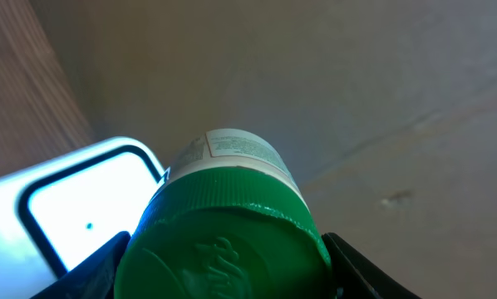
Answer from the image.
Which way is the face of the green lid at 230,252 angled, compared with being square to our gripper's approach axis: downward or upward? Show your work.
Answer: Normal (right, down, forward): x=0.11, y=0.21, z=-0.97
Fingers: x=-0.04, y=-0.42, z=0.91
Result: Up.
